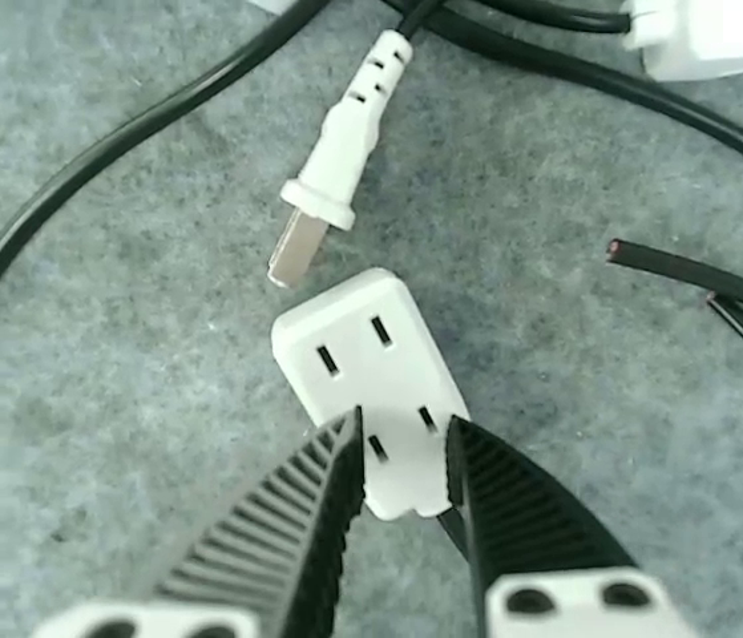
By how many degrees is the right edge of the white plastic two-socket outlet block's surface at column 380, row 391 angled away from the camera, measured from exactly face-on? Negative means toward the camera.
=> 2
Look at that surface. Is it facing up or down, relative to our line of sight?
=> Down.
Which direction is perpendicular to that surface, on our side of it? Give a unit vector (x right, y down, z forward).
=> (0.02, 0.22, -0.97)
